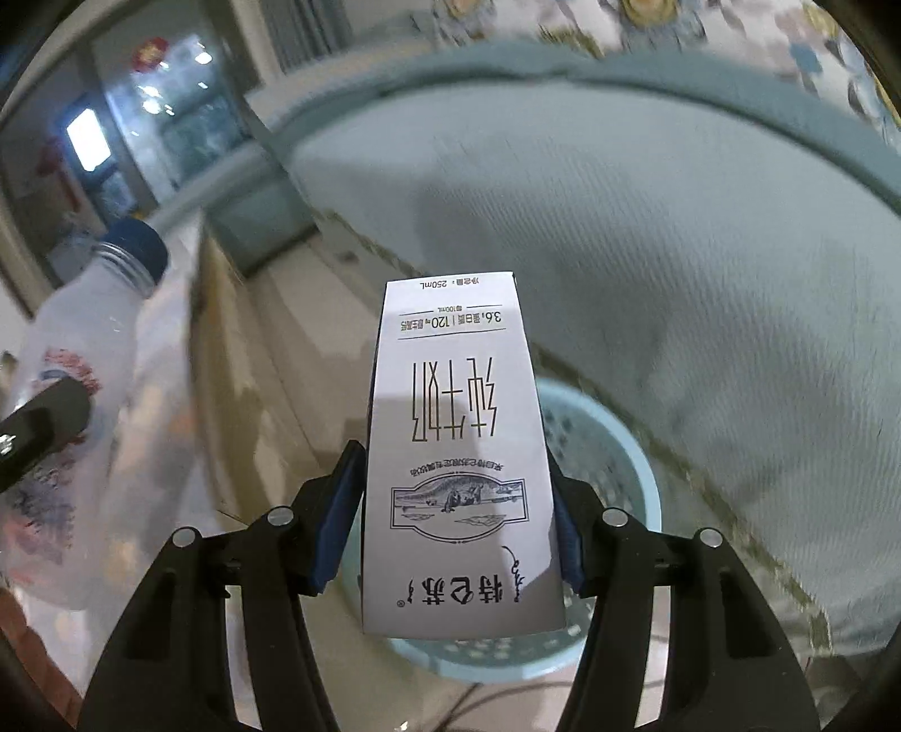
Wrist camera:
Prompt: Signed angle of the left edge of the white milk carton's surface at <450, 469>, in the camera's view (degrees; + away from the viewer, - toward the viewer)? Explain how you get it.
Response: Normal (right, down, forward): [-0.09, -0.56, -0.82]
Result: 6

